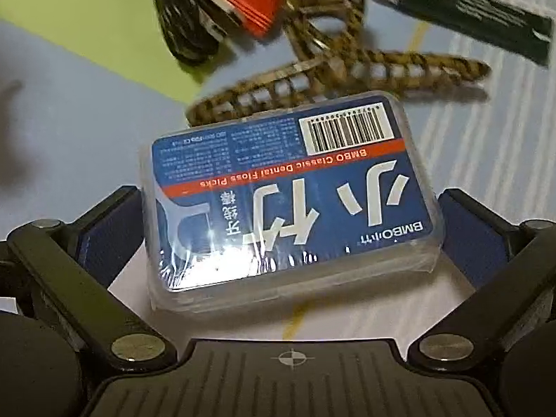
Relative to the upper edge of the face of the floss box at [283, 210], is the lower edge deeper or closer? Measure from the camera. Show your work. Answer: Normal (right, down, forward): (-0.06, -0.31, -0.95)
Result: Closer.
